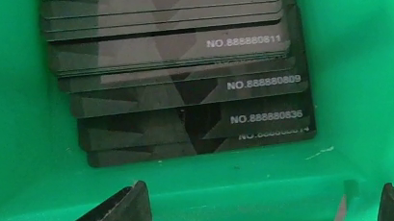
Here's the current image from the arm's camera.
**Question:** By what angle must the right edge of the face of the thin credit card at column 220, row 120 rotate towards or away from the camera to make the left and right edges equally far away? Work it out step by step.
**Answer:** Normal (right, down, forward): x=-0.11, y=0.05, z=-0.99
Result: Turn it away from the camera by 3°.

